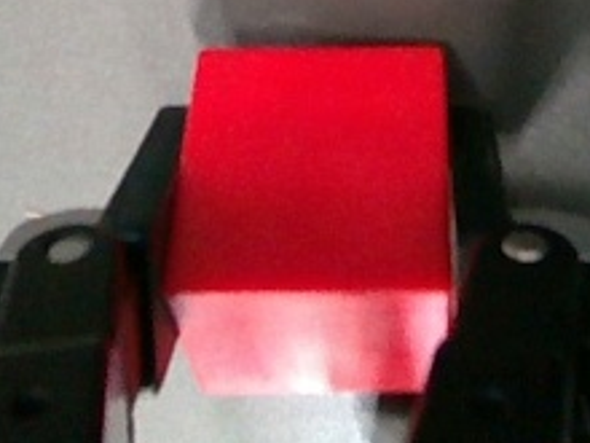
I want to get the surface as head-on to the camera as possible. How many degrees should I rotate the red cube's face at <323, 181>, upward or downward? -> Turn it 27 deg down.
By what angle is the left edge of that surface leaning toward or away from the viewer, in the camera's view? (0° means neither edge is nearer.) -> 2 deg away.
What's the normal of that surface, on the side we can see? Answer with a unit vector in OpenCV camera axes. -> [-0.05, -0.42, -0.91]
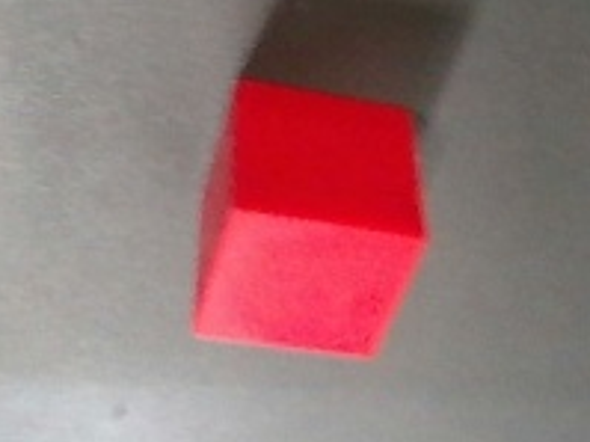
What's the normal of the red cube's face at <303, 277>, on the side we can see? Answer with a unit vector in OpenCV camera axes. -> [0.05, 0.71, -0.70]
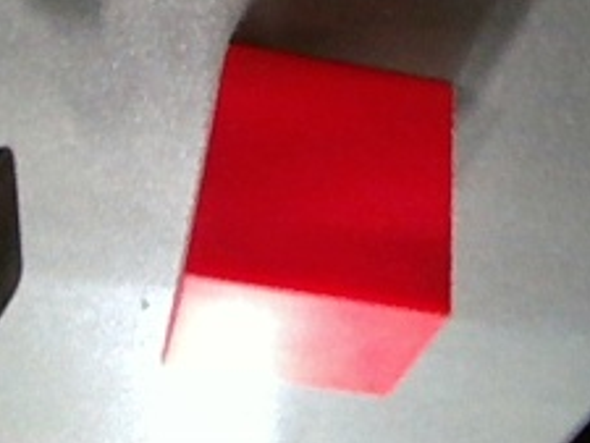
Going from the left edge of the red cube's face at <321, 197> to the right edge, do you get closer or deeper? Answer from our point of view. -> Deeper.
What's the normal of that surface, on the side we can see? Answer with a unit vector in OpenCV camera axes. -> [0.15, -0.37, -0.92]
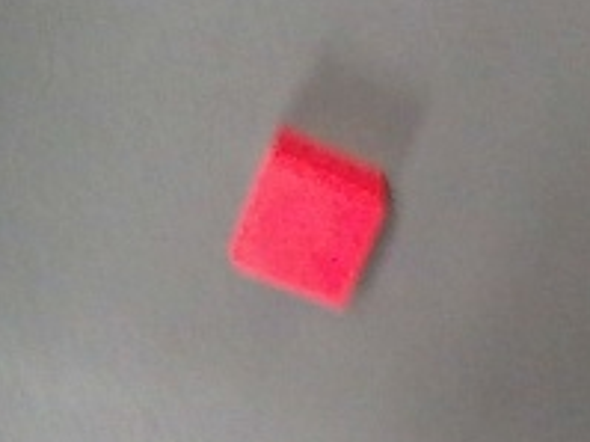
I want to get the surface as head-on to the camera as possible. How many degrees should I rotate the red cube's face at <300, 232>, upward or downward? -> Turn it 18 deg up.
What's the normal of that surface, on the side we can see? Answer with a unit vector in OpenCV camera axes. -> [-0.08, 0.29, -0.95]
